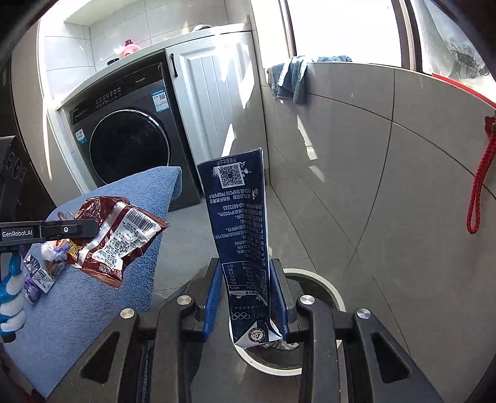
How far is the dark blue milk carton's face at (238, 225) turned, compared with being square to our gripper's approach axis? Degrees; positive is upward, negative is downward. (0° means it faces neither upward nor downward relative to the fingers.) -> 0
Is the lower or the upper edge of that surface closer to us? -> upper
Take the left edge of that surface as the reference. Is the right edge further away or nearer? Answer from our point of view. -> nearer
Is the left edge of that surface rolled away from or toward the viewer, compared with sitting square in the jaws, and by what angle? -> away by 8°
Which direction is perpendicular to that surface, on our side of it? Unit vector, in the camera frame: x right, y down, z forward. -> [-0.12, 0.18, -0.98]
